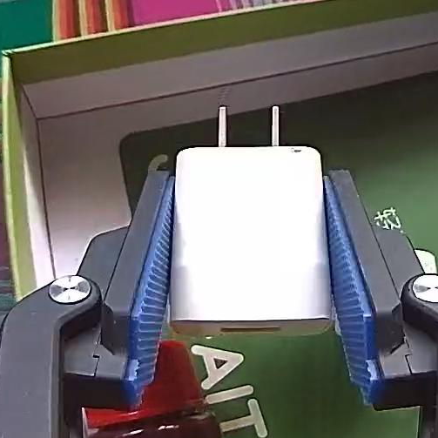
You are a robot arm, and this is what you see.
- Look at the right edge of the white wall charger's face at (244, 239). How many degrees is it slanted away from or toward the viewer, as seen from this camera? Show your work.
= Normal (right, down, forward): [-0.10, -0.30, -0.95]
Result: toward the viewer by 3 deg
